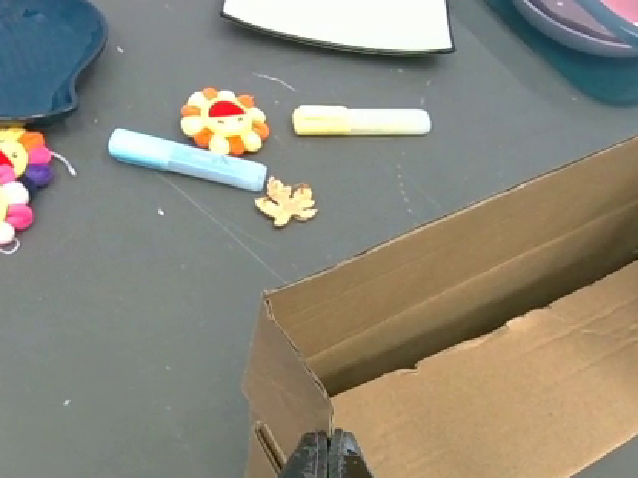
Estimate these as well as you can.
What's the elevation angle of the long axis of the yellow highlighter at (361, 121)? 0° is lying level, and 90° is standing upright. 3 degrees
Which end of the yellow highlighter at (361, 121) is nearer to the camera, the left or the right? left
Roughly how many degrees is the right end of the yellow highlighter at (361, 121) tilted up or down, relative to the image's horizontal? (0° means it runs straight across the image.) 2 degrees down
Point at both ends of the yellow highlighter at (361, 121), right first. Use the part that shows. (431, 124) and (292, 119)
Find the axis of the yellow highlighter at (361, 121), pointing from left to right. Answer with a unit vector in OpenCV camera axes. [0.97, -0.02, 0.25]
